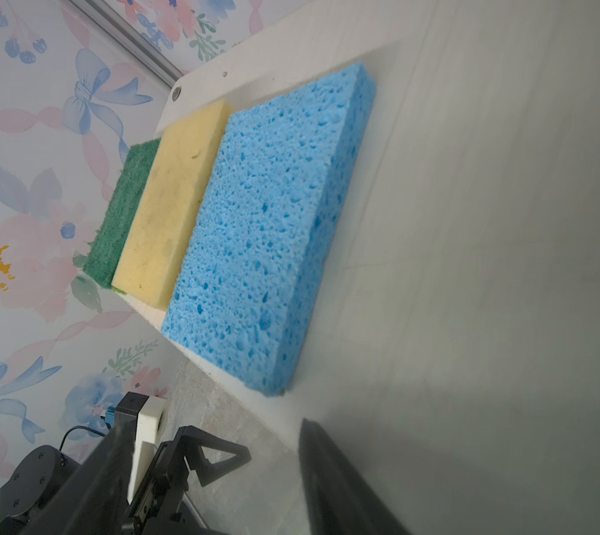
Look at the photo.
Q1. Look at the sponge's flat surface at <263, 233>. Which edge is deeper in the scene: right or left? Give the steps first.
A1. Normal (right, down, forward): [-0.54, -0.31, -0.78]
Result: The left edge

